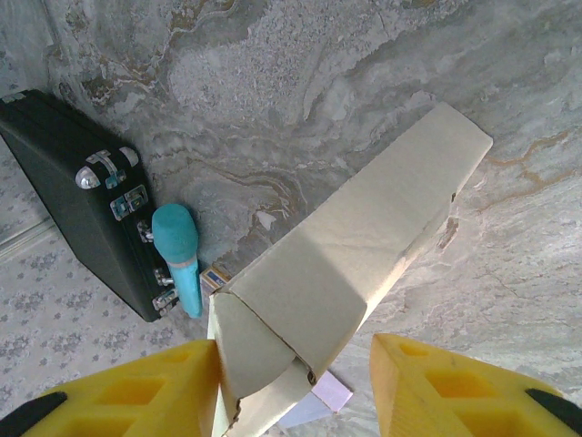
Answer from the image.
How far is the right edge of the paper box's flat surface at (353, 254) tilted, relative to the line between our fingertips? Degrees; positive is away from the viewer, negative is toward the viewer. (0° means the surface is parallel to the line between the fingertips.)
15
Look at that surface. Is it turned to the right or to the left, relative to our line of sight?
To the right.
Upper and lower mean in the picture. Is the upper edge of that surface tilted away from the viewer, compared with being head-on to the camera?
Yes.
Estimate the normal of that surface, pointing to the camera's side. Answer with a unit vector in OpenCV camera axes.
(0.23, -0.52, -0.82)
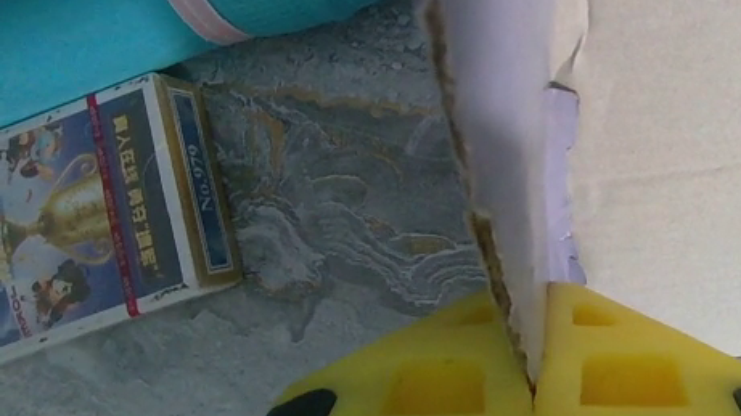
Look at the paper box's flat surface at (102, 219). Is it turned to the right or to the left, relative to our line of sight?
To the left.
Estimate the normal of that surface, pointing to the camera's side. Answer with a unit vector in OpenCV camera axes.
(-0.35, 0.01, -0.94)
